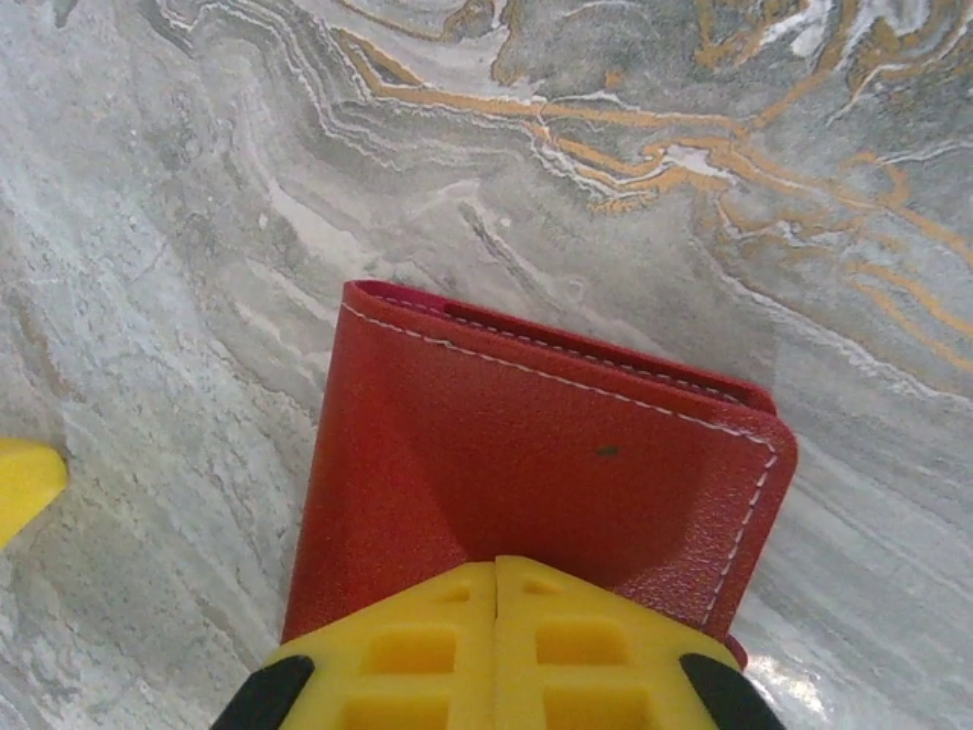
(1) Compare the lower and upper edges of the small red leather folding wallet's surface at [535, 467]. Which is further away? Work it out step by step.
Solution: Normal (right, down, forward): x=-0.35, y=0.16, z=-0.92
Result: Lower.
